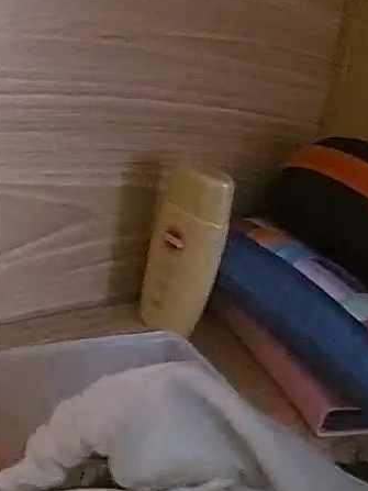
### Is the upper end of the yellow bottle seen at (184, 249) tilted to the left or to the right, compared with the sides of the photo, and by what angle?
right by 15°

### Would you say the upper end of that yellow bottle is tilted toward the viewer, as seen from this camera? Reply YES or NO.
YES

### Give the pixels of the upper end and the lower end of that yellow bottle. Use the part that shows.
(205, 168) and (161, 330)

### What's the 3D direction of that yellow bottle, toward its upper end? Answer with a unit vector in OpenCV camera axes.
(0.26, -0.90, -0.35)

